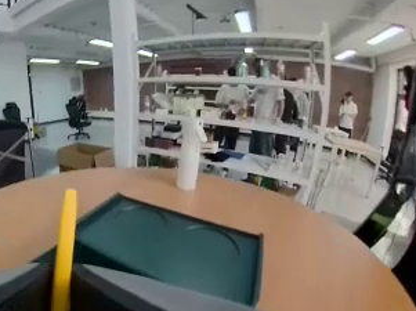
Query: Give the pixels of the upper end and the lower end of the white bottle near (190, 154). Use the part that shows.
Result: (194, 118) and (184, 189)
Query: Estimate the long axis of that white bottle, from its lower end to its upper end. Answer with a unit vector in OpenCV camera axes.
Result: x=0.15, y=-0.95, z=-0.26
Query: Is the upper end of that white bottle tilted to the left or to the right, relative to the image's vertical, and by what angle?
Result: 8 degrees right
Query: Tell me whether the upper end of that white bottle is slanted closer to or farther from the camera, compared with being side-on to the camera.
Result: closer
